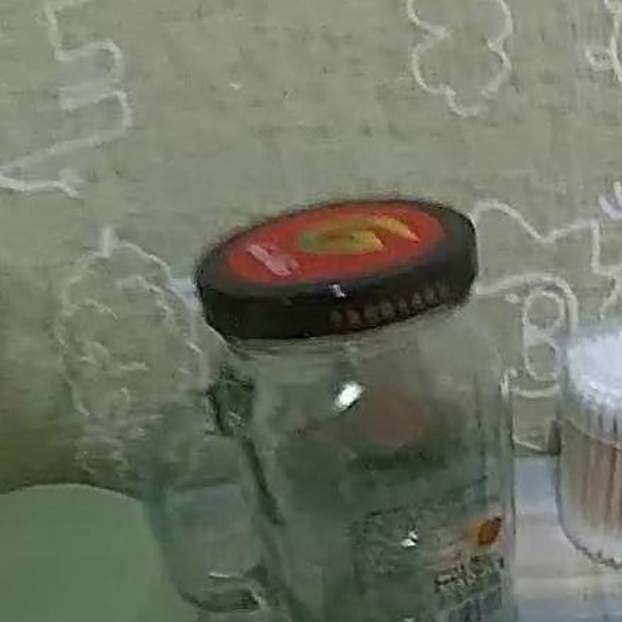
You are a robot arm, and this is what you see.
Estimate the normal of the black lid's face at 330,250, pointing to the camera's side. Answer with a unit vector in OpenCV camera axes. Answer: (-0.17, -0.88, -0.44)
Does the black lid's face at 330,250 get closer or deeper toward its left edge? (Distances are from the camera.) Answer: deeper
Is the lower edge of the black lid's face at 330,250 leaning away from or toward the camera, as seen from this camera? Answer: toward
